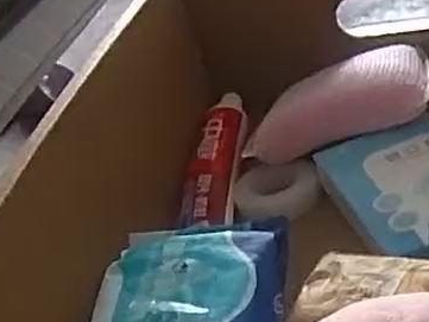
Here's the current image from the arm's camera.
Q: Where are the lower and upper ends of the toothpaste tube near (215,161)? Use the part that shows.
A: (198,229) and (233,93)
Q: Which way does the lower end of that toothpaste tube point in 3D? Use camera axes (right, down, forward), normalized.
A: [-0.17, 0.66, -0.73]
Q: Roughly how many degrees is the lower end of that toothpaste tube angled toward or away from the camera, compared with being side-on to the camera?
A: Toward the camera by 48 deg.
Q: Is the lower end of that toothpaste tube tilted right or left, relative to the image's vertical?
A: Left.
